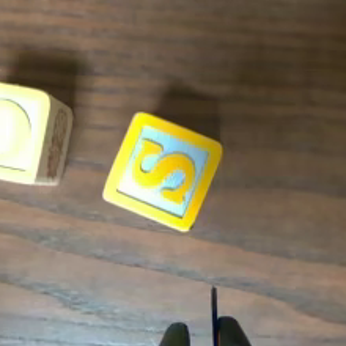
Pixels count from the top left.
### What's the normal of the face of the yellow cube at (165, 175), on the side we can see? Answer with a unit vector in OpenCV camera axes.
(-0.06, -0.02, -1.00)

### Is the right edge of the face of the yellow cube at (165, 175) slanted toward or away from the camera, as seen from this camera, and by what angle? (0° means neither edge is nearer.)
Toward by 4 deg

